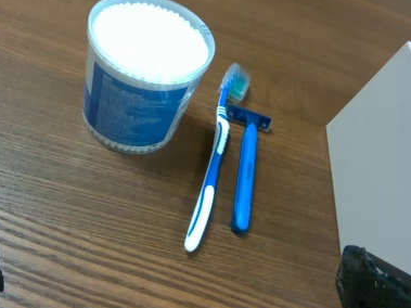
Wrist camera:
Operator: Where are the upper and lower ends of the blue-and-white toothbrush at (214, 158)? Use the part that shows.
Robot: (235, 64) and (194, 253)
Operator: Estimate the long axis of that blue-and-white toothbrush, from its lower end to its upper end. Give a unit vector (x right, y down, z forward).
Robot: (0.18, -0.76, 0.63)
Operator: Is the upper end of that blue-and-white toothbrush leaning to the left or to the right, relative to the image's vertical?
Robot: to the right
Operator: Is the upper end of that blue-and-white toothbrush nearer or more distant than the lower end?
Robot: more distant
